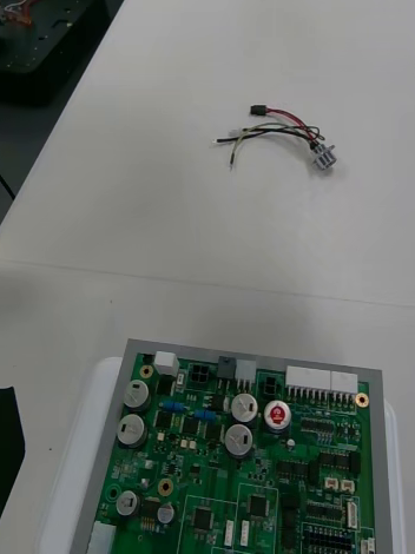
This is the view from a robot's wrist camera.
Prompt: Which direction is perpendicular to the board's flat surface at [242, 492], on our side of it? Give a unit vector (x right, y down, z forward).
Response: (-0.11, -0.42, -0.90)

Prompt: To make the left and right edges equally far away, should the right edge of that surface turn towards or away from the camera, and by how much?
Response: turn it away from the camera by 3°

